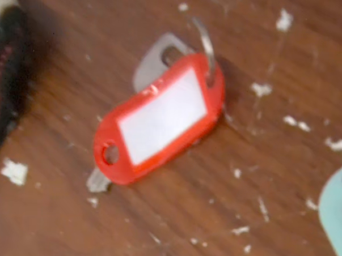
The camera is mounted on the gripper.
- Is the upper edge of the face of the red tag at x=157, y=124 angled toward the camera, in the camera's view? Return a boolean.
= false
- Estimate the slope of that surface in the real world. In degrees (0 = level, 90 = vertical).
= 9°
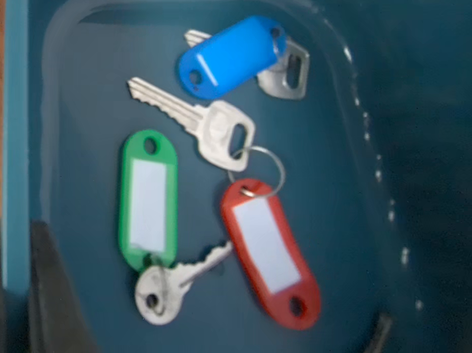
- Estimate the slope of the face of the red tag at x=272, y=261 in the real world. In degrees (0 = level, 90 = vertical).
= 3°
